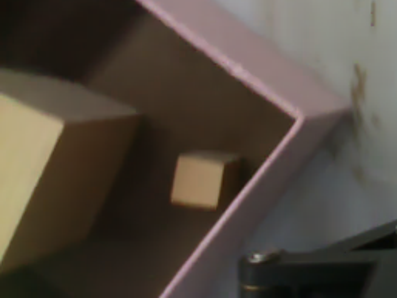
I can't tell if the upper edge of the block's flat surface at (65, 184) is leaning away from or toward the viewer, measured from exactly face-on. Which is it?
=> Toward.
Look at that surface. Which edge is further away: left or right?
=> The right edge.
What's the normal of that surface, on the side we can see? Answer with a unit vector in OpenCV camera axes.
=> [0.86, 0.41, -0.31]
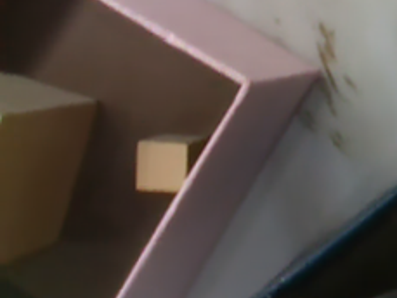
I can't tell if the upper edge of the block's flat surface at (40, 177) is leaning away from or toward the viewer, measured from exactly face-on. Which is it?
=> Toward.
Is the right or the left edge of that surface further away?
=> The right edge.
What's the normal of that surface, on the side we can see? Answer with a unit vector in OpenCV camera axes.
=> [0.89, 0.31, -0.33]
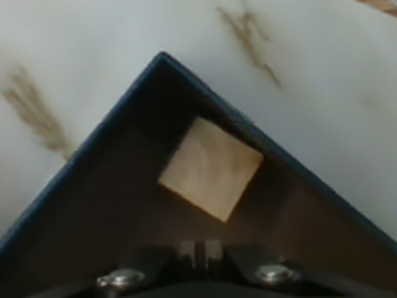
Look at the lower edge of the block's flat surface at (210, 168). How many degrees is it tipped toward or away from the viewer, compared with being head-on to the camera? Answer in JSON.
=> {"direction": "away", "degrees": 4}
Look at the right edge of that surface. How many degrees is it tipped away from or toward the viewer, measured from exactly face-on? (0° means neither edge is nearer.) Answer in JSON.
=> {"direction": "away", "degrees": 5}
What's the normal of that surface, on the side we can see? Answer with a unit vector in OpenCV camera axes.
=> [0.07, 0.05, -1.00]
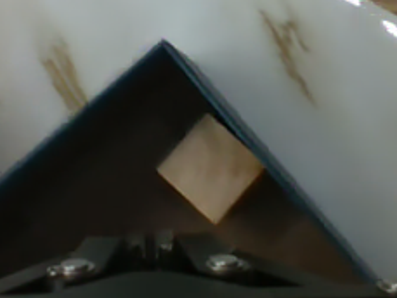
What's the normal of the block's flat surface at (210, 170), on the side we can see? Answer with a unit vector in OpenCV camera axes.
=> [-0.13, 0.03, -0.99]
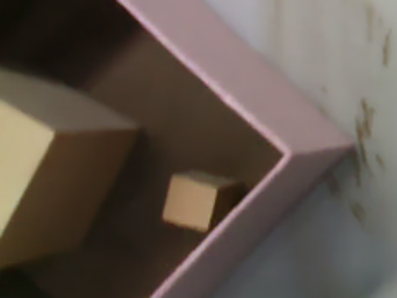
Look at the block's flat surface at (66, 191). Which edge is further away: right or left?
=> The right edge.
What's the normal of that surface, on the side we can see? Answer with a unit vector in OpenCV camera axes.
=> [0.81, 0.48, -0.34]
